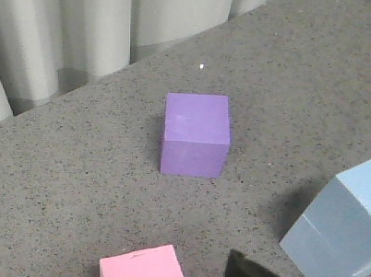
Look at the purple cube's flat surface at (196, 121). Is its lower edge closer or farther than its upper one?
closer

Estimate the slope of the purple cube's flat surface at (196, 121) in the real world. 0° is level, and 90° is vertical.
1 degree

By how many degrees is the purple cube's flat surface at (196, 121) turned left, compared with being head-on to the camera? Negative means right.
-11

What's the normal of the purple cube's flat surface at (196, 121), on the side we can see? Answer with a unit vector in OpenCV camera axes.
(0.14, -0.59, -0.79)

